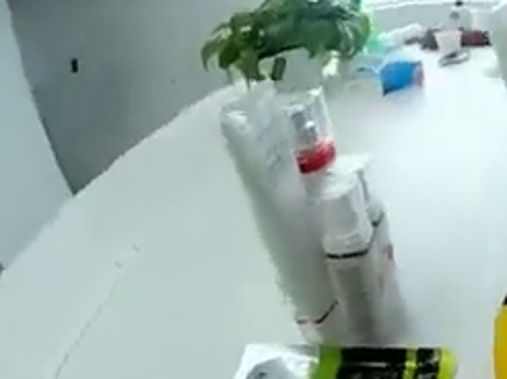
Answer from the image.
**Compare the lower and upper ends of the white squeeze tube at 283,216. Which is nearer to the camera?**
upper

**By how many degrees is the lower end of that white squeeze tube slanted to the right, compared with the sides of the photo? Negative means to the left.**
20

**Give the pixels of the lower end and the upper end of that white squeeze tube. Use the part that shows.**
332,344 and 241,88

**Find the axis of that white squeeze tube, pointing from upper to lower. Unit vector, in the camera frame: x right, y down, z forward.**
[0.35, 0.88, 0.31]

